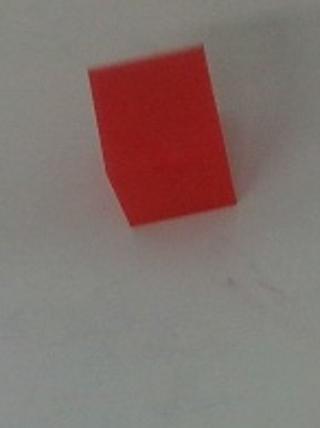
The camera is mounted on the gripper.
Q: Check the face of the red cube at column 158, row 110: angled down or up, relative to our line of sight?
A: up
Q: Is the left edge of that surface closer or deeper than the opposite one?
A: deeper
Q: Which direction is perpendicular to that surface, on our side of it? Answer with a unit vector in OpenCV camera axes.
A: (-0.17, -0.33, -0.93)
